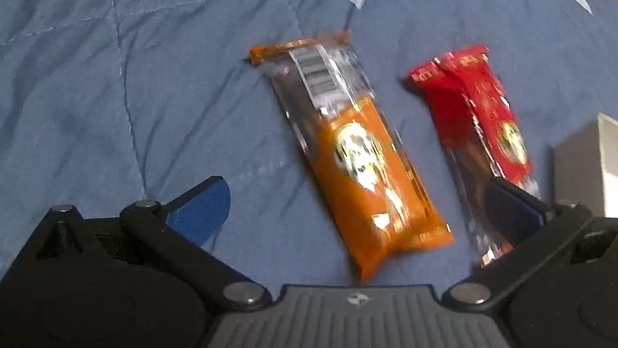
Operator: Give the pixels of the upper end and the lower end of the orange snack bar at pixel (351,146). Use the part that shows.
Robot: (296,26) and (407,265)
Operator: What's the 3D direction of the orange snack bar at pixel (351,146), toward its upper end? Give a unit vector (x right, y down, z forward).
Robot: x=-0.41, y=-0.91, z=0.07
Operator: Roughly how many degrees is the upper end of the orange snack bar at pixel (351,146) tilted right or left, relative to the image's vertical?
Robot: left by 25 deg
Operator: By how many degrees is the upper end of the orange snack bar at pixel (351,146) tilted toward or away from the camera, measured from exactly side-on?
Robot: away from the camera by 6 deg
